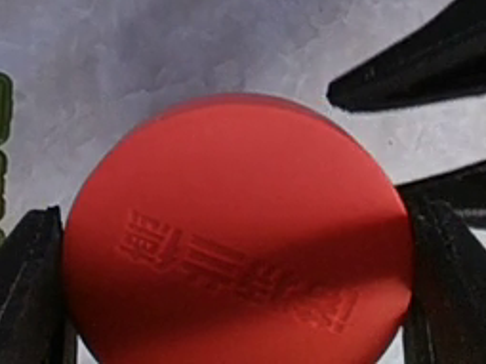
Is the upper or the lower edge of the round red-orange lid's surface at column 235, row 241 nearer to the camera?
upper
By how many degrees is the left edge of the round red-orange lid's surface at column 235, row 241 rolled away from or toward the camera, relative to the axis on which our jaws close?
0 degrees
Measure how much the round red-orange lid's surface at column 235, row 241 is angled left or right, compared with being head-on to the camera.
0 degrees
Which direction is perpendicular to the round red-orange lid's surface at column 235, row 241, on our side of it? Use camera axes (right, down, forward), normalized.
x=0.01, y=0.16, z=-0.99
